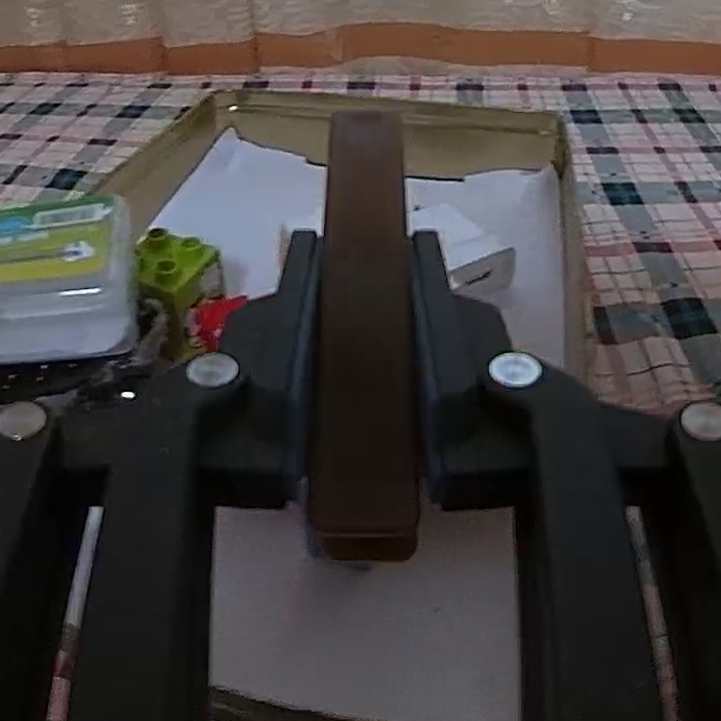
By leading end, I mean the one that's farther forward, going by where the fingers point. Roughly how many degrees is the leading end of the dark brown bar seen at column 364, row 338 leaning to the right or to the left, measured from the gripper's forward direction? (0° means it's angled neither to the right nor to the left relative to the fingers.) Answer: Right by 1°.
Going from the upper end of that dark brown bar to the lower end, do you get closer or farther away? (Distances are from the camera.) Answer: Closer.
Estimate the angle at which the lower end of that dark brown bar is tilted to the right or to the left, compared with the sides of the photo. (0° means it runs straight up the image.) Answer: 0°.
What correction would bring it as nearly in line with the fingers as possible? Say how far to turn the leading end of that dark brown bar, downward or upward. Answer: Turn it down by 22°.
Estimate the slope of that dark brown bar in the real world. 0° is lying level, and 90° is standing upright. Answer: 15°.
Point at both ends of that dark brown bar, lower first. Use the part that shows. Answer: column 363, row 561 and column 366, row 112
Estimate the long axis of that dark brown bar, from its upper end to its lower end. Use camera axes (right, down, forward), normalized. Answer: [-0.01, 0.88, -0.47]
